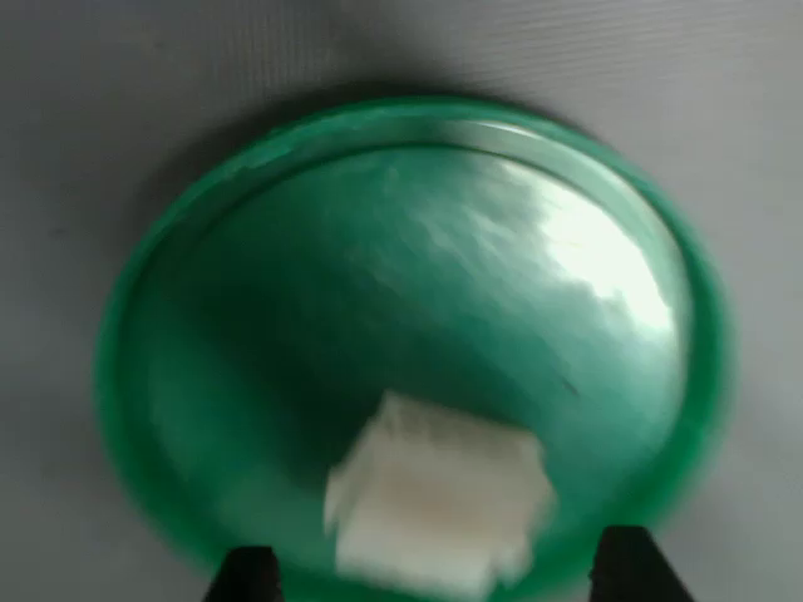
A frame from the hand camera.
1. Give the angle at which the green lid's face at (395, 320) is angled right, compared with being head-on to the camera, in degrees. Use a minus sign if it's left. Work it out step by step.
Normal (right, down, forward): x=0.05, y=0.43, z=-0.90
Result: 3
